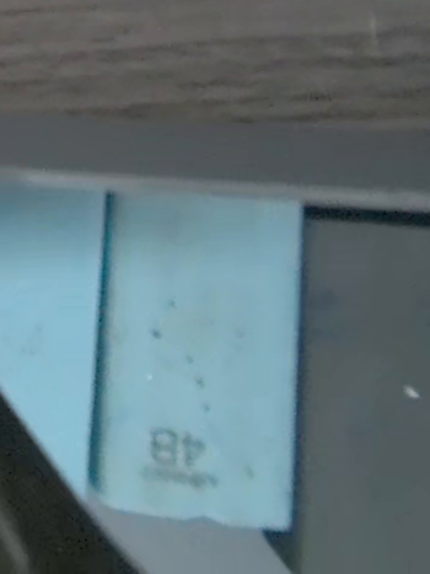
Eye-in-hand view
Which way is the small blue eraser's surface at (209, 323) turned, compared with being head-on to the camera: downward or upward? downward
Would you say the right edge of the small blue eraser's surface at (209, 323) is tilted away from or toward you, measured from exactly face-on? away from me
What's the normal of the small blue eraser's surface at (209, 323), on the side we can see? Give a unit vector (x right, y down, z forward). x=0.42, y=0.45, z=-0.79
